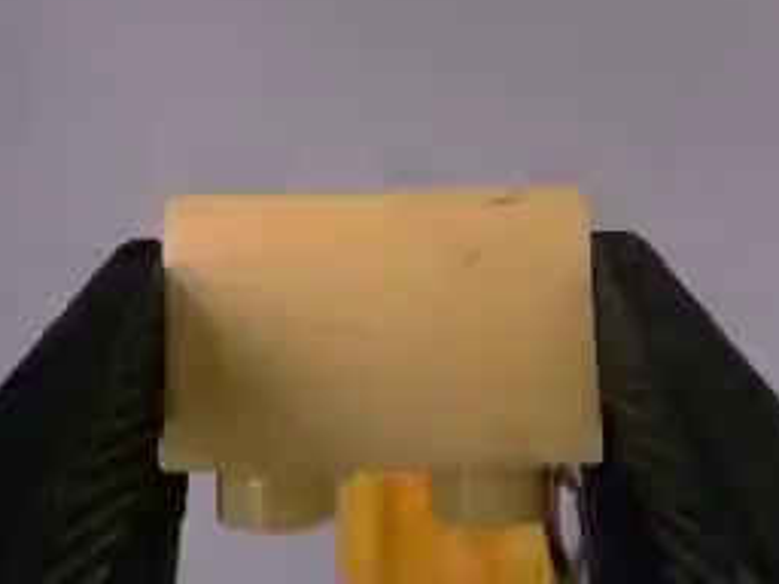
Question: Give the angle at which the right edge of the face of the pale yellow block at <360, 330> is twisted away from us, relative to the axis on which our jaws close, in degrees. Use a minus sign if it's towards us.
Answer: -1

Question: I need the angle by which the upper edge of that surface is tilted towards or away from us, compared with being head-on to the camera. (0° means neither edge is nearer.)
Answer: 4° towards

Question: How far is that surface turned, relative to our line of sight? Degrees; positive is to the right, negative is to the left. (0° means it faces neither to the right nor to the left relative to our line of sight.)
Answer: -3

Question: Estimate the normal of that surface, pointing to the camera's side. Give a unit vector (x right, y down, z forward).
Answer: (-0.03, 0.04, -1.00)

